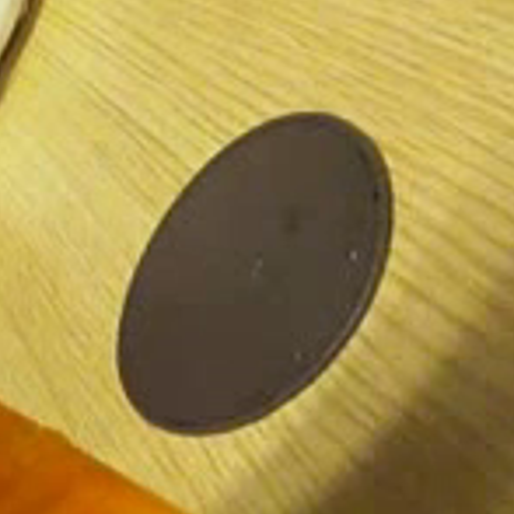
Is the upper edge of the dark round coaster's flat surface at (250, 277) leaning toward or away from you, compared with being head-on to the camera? Away.
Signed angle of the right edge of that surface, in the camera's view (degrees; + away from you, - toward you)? -46
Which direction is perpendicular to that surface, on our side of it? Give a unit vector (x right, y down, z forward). (-0.70, -0.21, -0.68)
